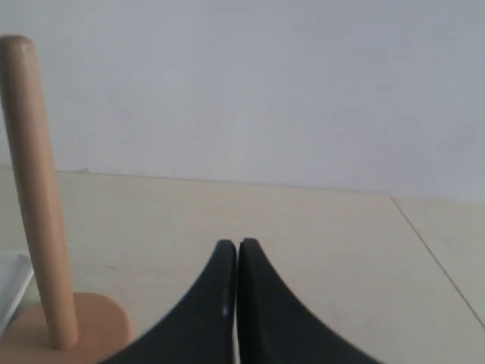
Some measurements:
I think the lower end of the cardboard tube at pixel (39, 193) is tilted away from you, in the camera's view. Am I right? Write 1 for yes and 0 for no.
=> 1
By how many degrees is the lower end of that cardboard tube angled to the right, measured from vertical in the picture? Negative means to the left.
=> 9
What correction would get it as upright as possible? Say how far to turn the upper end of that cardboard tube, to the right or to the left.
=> Turn it 1° to the left.
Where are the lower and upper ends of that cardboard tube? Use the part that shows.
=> (64, 350) and (14, 35)
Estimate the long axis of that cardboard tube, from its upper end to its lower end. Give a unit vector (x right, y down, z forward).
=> (-0.13, 0.85, 0.52)
